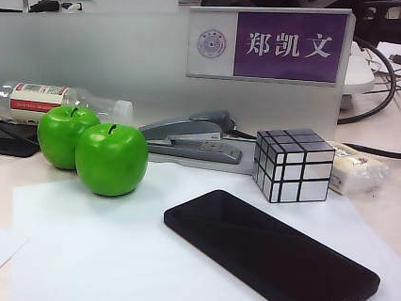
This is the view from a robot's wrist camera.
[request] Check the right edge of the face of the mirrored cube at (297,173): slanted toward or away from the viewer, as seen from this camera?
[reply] Away from the viewer.
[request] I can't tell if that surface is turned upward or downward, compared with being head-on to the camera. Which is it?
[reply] Downward.
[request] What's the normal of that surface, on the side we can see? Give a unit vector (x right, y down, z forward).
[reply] x=0.19, y=0.40, z=-0.90
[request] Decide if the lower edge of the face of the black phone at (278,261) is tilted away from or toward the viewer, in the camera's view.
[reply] Toward the viewer.
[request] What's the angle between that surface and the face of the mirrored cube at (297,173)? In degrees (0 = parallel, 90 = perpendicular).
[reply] 88°.
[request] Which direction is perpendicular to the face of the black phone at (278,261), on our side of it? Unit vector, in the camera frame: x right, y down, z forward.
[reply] x=0.03, y=-0.90, z=-0.43
